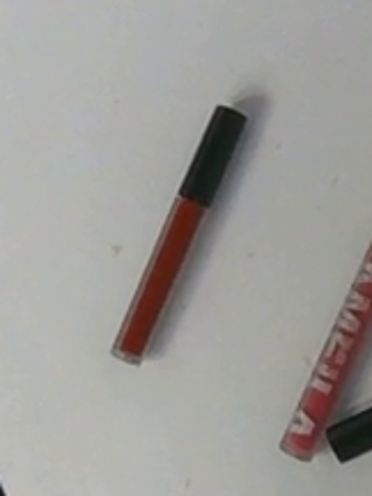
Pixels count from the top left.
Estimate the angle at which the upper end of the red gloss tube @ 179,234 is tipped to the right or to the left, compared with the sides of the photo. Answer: 24 deg right
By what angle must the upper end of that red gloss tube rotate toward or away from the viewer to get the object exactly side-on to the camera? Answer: Turn it 2 deg away from the viewer
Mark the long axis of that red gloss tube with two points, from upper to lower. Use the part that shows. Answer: 234,109 and 122,360
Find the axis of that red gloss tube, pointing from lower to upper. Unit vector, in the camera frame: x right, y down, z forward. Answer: [0.41, -0.91, -0.04]
